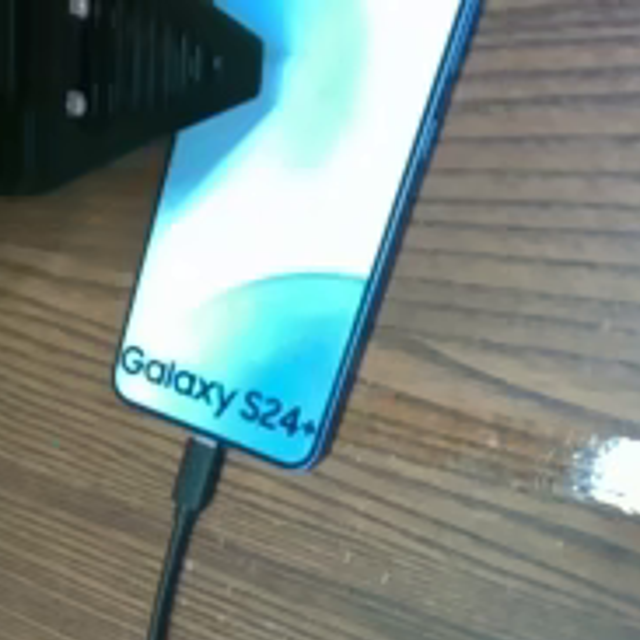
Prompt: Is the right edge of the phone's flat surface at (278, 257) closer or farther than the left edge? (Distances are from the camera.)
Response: closer

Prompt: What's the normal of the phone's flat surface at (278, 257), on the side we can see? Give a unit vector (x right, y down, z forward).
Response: (-0.42, -0.03, -0.91)

